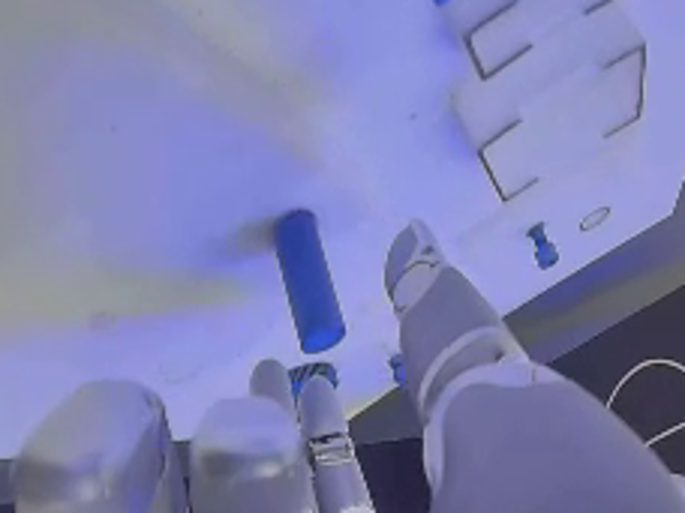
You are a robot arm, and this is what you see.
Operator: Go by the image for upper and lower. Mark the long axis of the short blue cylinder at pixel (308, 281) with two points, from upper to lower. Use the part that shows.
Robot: (290, 212) and (326, 349)
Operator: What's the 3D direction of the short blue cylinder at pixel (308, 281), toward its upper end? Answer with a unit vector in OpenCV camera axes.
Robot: [-0.29, -0.78, 0.55]
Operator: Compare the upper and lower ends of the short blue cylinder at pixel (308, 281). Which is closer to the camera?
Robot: lower
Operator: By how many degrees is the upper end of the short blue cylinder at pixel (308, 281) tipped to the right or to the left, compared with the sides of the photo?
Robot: 15° left
